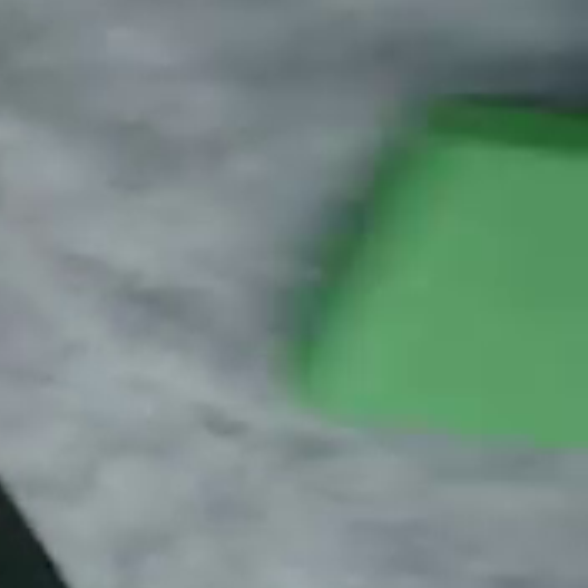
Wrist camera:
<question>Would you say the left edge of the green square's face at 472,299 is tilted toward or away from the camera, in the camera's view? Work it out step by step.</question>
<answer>Normal (right, down, forward): x=0.29, y=0.66, z=-0.69
Result: Toward</answer>
